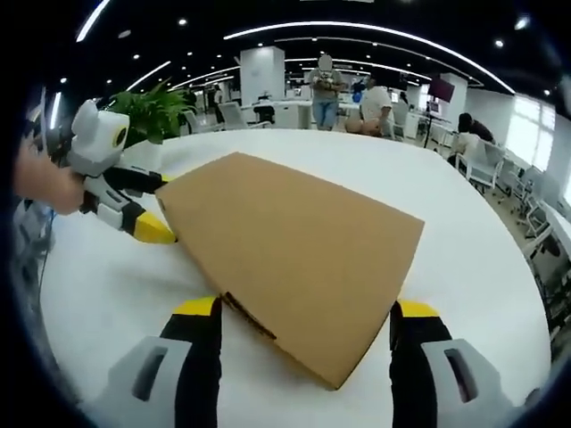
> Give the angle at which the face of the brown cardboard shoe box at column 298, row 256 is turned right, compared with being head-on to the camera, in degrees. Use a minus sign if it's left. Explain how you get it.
Normal (right, down, forward): [-0.09, -0.78, -0.62]
Result: -4
